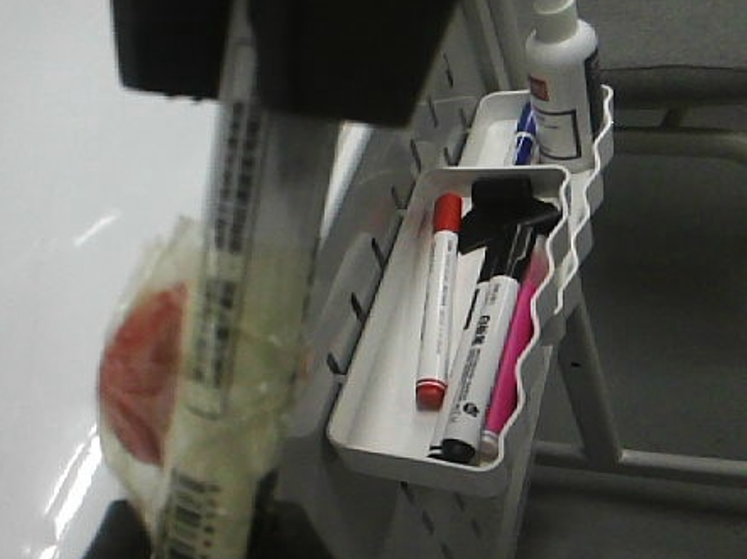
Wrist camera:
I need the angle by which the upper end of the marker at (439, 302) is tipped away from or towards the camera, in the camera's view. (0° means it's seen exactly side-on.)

42 deg away from the camera

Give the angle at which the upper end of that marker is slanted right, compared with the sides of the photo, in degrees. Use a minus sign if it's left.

6

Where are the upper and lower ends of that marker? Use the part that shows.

(450, 193) and (428, 409)

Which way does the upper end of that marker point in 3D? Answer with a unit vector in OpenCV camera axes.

x=0.12, y=-0.73, z=0.67

